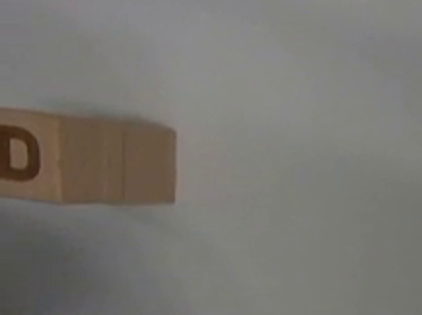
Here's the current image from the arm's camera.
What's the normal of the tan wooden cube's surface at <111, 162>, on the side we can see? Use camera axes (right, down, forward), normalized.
(0.83, 0.07, -0.55)
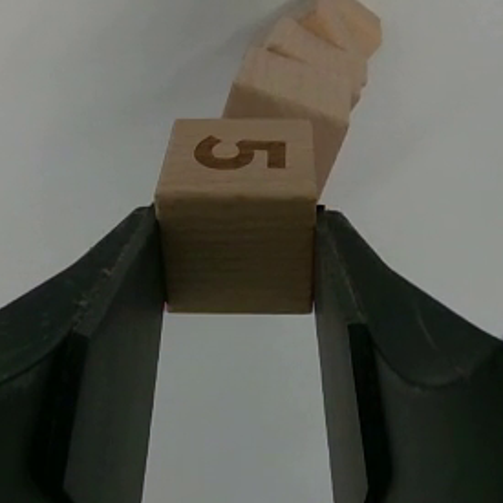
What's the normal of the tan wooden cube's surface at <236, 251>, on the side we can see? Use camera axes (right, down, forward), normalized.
(-0.05, 0.57, -0.82)
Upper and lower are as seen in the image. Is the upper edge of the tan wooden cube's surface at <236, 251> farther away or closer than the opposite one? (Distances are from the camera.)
Closer
